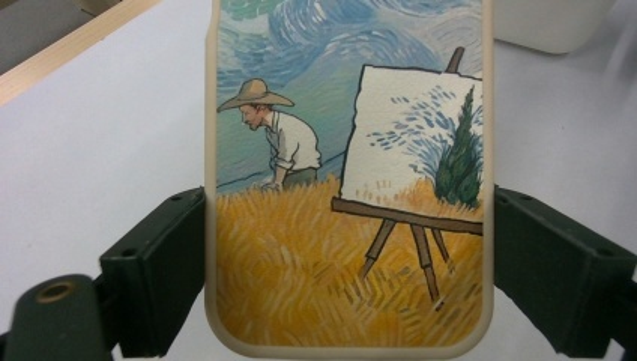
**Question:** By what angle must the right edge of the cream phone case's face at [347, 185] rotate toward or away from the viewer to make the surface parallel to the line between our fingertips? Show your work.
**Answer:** Normal (right, down, forward): (0.00, -0.02, -1.00)
Line between the fingertips: (1.00, 0.00, 0.00)
Result: 0 degrees

